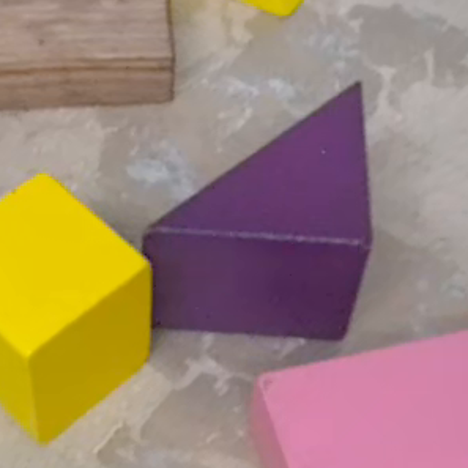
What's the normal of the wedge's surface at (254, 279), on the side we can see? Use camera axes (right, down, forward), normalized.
(0.02, 0.74, -0.67)
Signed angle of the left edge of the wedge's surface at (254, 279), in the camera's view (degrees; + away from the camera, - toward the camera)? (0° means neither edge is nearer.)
-2
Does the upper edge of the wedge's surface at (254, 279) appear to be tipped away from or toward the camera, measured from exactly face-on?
toward
